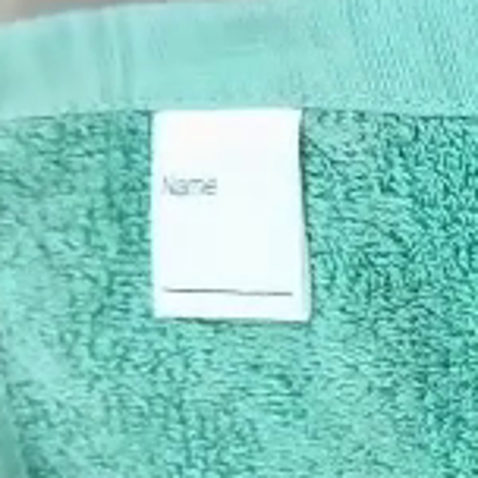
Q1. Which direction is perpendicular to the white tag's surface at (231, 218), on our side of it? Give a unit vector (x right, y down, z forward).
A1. (-0.62, 0.12, -0.78)

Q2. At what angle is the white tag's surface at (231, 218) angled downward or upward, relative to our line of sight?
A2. 8 degrees down.

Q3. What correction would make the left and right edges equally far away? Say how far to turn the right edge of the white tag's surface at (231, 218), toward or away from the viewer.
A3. Turn it 39 degrees away from the viewer.

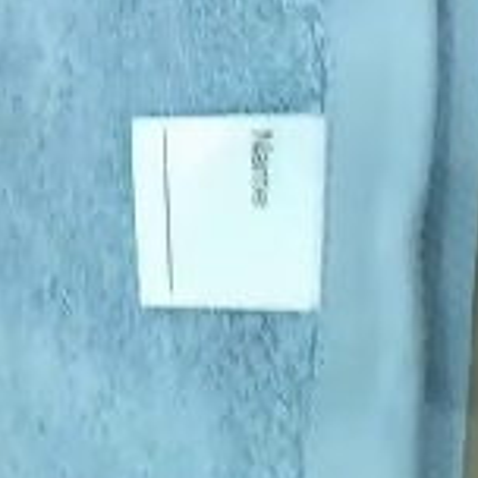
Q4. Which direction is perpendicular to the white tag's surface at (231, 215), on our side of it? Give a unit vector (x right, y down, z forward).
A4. (-0.27, 0.19, -0.95)

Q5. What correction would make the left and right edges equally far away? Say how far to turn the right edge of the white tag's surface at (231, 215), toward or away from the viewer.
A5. Turn it 16 degrees away from the viewer.

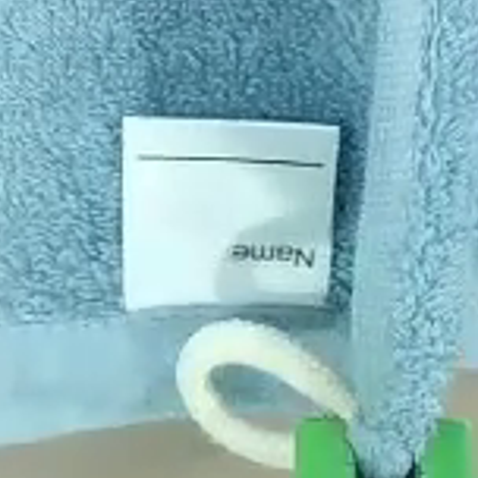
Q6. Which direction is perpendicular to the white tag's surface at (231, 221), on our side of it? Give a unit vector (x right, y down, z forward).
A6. (0.00, 0.36, -0.93)

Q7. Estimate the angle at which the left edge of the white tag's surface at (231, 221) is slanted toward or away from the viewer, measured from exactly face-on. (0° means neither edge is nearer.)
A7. 0 degrees.

